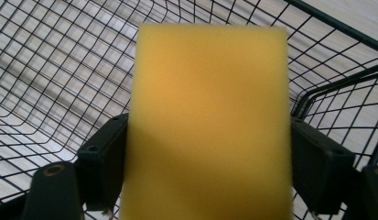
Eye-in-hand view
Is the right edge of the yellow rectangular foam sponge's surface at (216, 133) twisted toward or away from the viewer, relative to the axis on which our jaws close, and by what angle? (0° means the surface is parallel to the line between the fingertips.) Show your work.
Normal (right, down, forward): (0.02, -0.15, -0.99)
Line between the fingertips: (1.00, 0.01, 0.03)
Result: 1 degree toward
